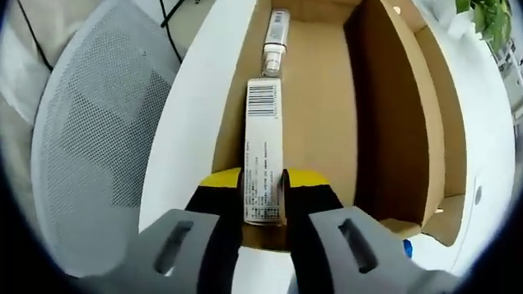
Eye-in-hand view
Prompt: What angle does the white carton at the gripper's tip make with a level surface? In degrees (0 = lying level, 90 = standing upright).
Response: 4 degrees

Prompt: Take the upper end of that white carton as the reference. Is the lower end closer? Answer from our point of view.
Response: Yes

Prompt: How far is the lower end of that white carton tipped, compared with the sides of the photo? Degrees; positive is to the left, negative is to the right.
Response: 0

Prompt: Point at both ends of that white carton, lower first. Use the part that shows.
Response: x=263, y=224 and x=263, y=78

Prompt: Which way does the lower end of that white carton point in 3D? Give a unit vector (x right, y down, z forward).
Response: [-0.01, 0.97, -0.24]

